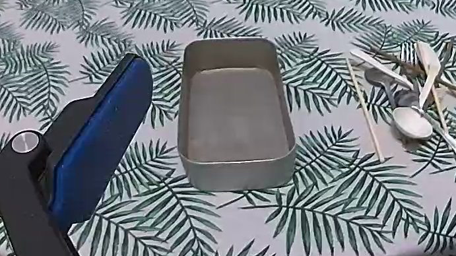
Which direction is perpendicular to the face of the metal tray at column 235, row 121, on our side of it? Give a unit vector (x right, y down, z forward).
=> x=-0.07, y=-0.65, z=-0.76
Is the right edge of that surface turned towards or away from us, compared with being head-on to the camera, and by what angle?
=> Towards by 4 degrees.
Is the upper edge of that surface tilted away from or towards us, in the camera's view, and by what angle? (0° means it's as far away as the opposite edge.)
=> Away by 41 degrees.
